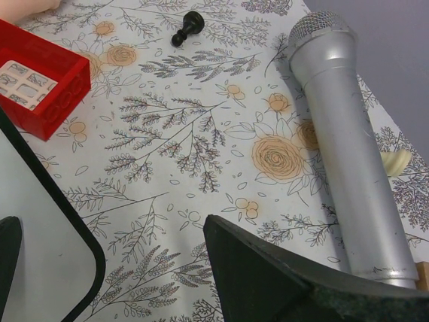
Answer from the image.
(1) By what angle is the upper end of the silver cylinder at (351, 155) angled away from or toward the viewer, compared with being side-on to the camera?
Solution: 26 degrees away
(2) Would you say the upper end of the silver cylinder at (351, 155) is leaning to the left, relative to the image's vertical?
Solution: yes
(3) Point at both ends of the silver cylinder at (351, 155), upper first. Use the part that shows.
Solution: (316, 30) and (387, 288)
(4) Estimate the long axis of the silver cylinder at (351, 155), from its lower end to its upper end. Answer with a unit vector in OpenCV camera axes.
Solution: [-0.09, -0.89, 0.44]
